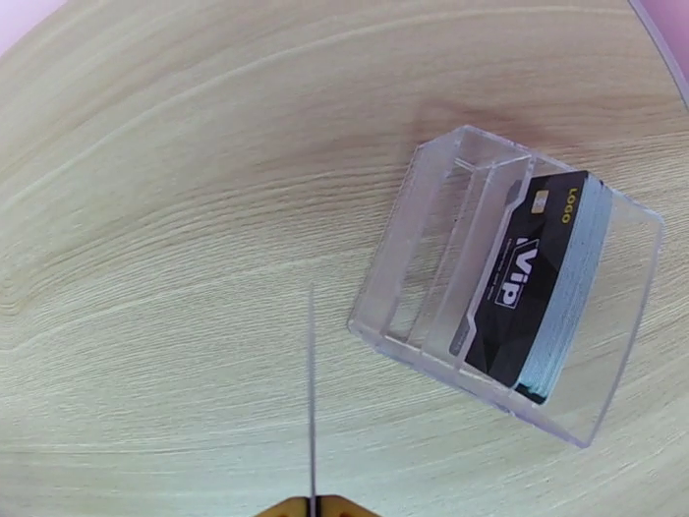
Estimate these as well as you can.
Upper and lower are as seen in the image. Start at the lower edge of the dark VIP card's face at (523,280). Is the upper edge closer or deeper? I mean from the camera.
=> deeper
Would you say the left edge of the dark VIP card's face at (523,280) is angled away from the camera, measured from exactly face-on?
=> yes
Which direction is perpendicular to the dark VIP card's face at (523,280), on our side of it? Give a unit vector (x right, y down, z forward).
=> x=-0.89, y=-0.40, z=-0.24
